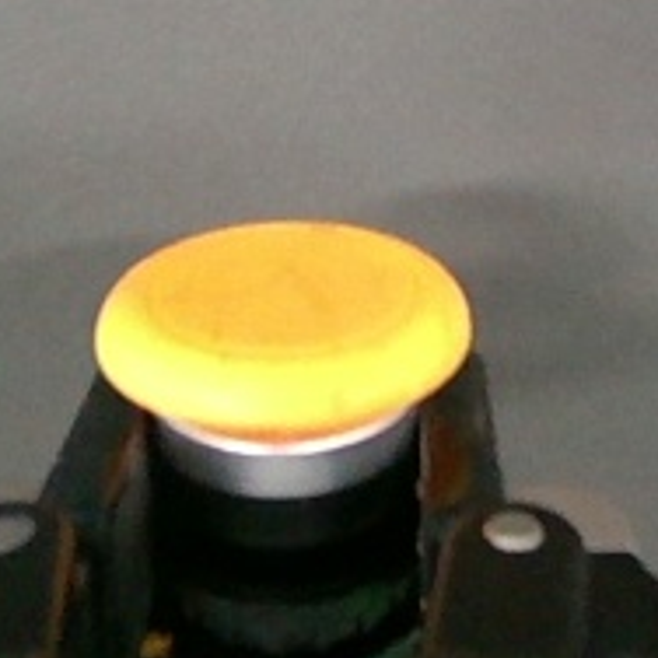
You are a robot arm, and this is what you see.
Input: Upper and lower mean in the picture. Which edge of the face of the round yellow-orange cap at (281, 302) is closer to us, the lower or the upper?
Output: Lower.
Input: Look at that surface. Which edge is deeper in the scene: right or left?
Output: Left.
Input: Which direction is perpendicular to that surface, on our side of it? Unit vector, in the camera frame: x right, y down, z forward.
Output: (-0.08, -0.83, -0.55)
